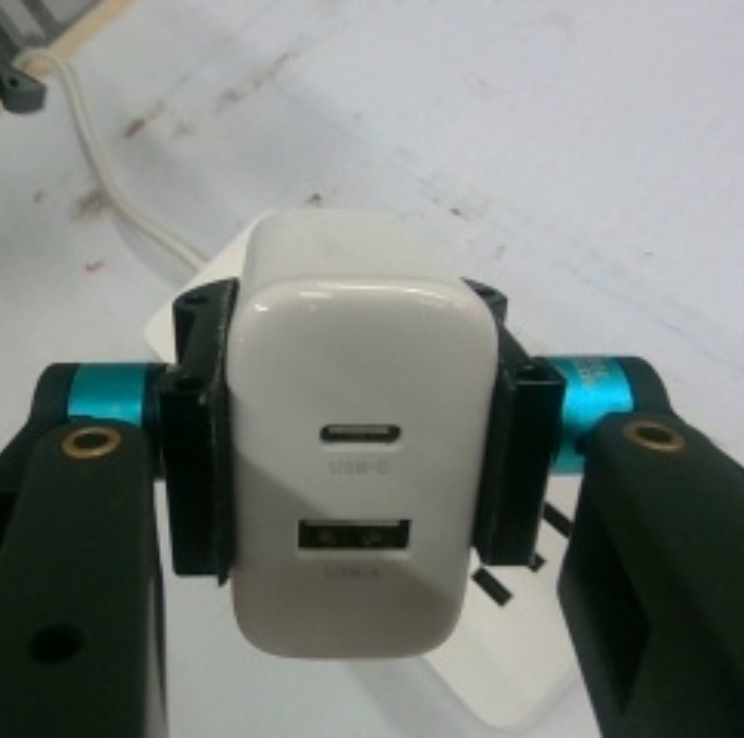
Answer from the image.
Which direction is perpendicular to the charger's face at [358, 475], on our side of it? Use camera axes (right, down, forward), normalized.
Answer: [0.11, 0.33, -0.94]
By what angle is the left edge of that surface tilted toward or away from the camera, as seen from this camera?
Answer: Toward the camera by 6°.
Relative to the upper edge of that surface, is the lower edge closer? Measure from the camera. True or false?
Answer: False.
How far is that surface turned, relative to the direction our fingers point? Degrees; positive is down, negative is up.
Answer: 2
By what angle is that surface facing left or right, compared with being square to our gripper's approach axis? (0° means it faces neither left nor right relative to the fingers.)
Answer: Left by 1°.
